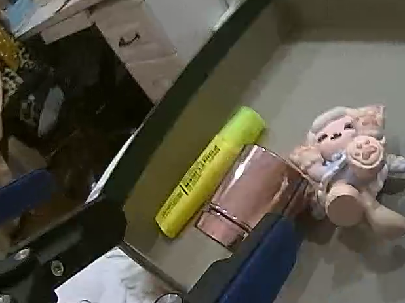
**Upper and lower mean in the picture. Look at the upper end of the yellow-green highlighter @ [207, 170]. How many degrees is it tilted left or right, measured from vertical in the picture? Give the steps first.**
Ends: upper [254, 110]; lower [163, 233]
Result: 37° right

